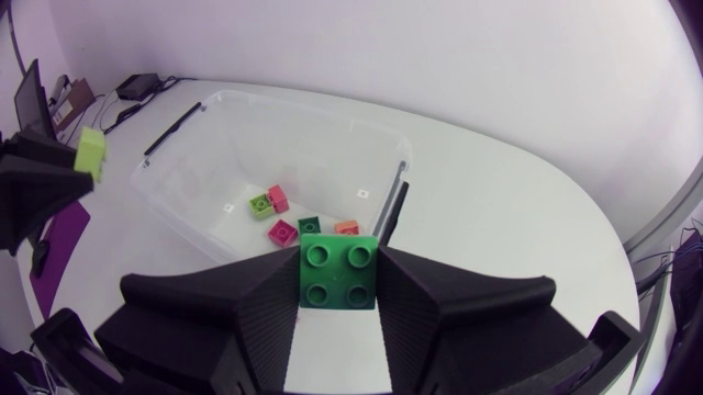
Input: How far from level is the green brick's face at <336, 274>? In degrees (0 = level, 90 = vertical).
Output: 32°
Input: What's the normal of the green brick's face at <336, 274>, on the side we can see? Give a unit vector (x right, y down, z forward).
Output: x=0.05, y=-0.05, z=-1.00
